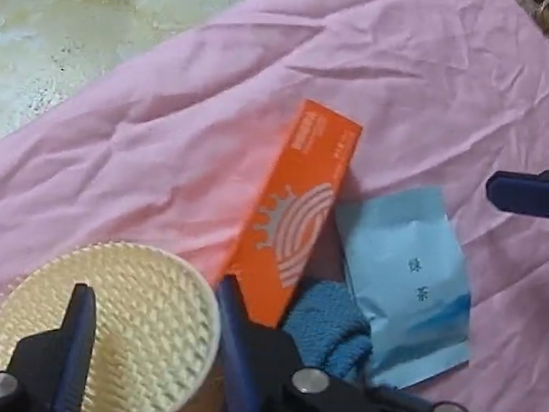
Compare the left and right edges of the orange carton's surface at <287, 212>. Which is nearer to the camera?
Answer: left
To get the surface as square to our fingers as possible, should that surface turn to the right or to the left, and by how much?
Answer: turn it 3° right
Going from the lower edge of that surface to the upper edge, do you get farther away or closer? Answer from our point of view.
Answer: farther away
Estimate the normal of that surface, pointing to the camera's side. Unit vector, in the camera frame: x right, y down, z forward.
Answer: (0.21, -0.31, -0.93)
